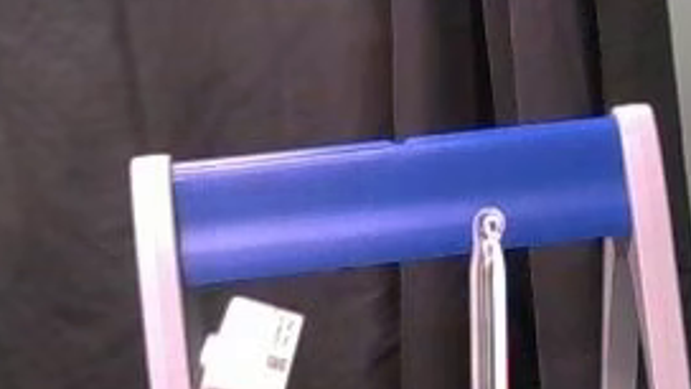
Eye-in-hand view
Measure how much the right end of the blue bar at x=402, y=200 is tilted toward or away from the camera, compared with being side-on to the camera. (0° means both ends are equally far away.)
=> 5° away
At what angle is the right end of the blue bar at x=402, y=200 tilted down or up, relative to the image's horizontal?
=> 7° up
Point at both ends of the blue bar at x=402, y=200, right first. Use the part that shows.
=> x=624, y=171 and x=177, y=230
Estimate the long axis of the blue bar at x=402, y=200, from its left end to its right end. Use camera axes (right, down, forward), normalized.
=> (0.99, -0.13, 0.02)
